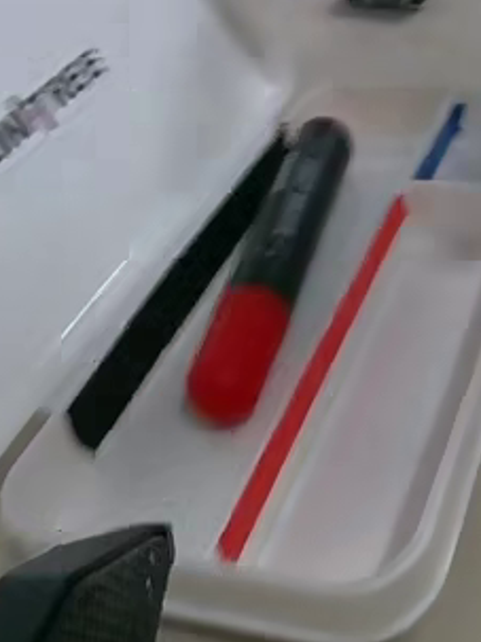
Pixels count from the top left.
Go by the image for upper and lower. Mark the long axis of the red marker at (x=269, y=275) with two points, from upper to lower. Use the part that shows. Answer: (x=333, y=120) and (x=209, y=421)
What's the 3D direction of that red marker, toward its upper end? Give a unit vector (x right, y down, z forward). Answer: (0.28, -0.64, 0.72)
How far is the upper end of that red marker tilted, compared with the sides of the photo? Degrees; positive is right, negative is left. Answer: 22
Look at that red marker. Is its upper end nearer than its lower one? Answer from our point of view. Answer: No
